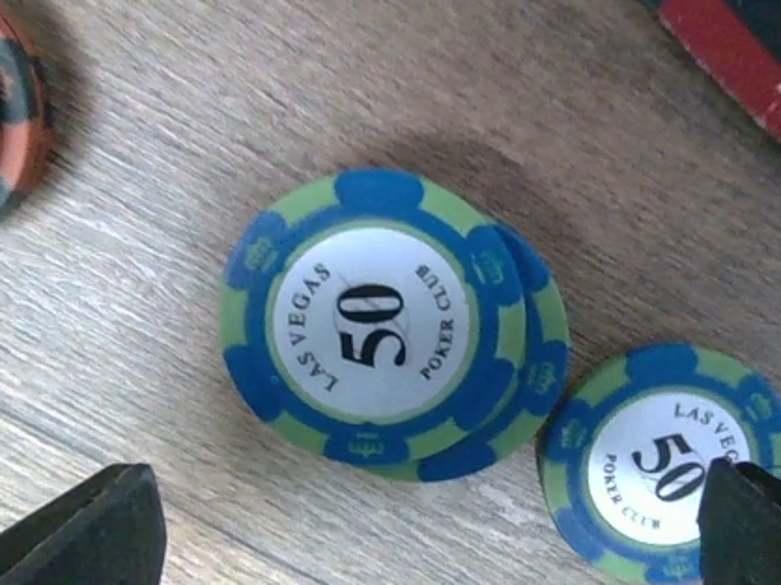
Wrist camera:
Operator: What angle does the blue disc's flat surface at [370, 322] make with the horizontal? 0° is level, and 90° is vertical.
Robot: 3 deg
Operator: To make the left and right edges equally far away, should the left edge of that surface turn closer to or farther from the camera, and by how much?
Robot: Turn it closer to the camera by 4 deg
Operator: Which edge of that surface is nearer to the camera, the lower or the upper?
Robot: The upper edge
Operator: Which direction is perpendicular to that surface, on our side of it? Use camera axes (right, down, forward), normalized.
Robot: x=-0.05, y=0.22, z=-0.97
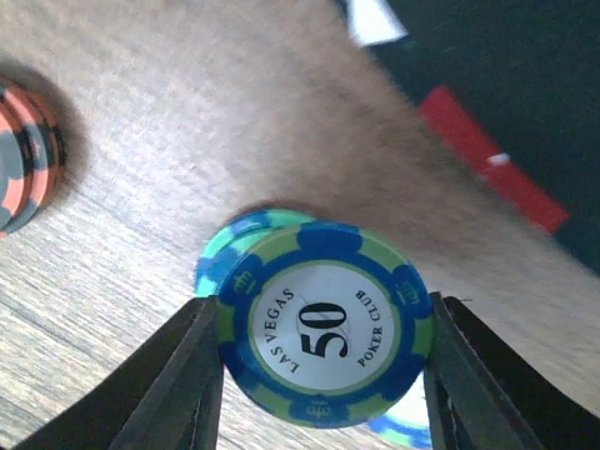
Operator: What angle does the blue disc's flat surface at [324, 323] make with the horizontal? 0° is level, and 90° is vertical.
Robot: 12 deg
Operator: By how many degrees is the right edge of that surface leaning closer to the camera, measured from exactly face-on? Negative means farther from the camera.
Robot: 0
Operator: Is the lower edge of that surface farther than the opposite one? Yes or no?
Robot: Yes
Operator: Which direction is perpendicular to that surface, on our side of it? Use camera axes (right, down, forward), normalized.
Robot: x=-0.04, y=0.15, z=-0.99
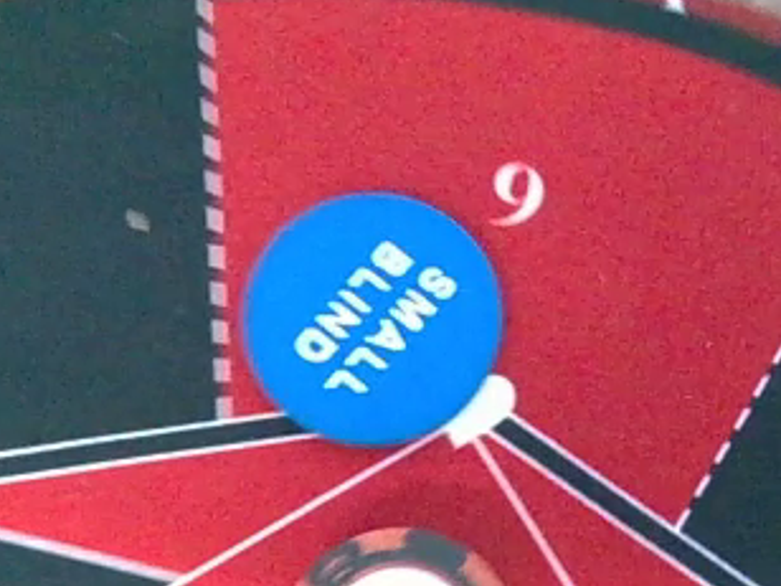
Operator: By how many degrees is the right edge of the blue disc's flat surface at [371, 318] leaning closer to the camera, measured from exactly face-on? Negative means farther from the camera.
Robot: 2
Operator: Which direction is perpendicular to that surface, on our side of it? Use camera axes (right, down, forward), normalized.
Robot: x=-0.02, y=-0.38, z=-0.92
